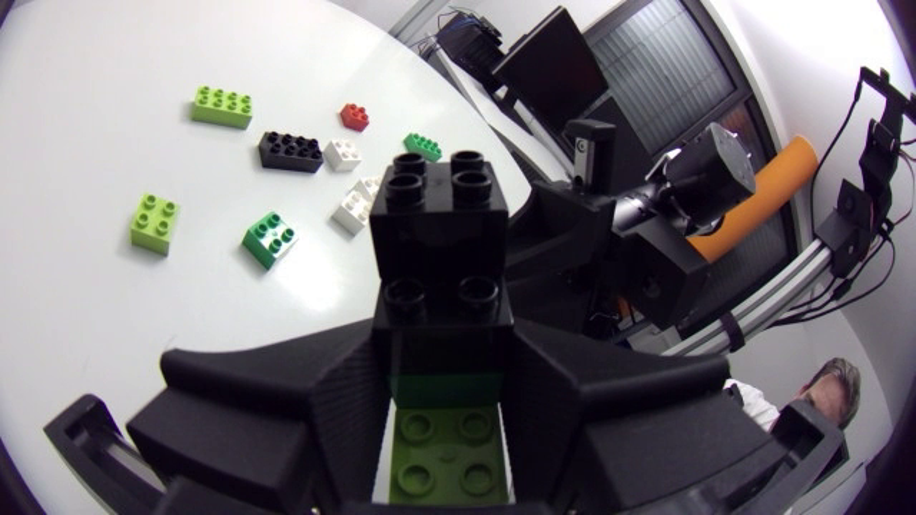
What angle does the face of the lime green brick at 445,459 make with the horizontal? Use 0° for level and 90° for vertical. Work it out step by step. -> Normal (right, down, forward): [-0.04, -0.83, -0.56]
Up: [0.71, -0.50, -0.50]
Result: 48 deg
